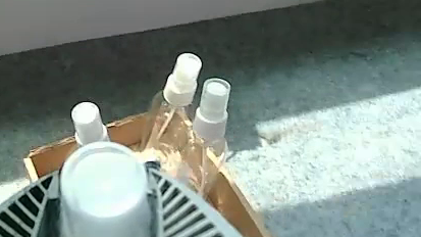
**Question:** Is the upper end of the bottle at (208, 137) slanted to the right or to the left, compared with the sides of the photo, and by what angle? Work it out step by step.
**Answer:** Ends: upper (217, 78); lower (199, 196)
Result: right by 9 deg

